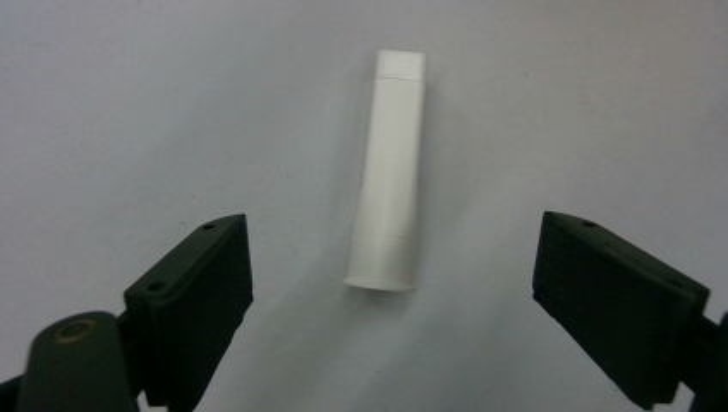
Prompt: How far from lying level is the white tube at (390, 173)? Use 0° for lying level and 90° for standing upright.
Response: 4°

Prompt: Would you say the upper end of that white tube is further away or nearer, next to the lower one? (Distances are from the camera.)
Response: further away

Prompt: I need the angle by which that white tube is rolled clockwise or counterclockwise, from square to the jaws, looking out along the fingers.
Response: 7° clockwise

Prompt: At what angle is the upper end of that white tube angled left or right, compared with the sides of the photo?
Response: 6° right

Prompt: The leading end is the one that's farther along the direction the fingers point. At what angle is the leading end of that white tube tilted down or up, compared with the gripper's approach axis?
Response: 63° up

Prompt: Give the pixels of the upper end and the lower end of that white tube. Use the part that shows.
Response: (403, 51) and (378, 290)

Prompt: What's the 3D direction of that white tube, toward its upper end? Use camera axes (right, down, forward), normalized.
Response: x=0.11, y=-0.98, z=0.17

